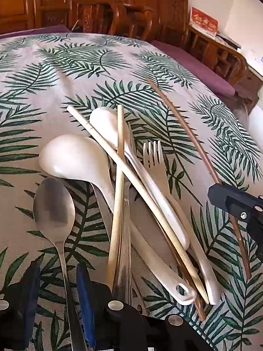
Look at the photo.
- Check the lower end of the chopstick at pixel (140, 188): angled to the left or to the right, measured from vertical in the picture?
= to the right
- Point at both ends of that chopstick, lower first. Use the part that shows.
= (197, 281) and (68, 106)
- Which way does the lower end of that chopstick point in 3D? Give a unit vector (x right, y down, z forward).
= [0.62, 0.79, -0.02]
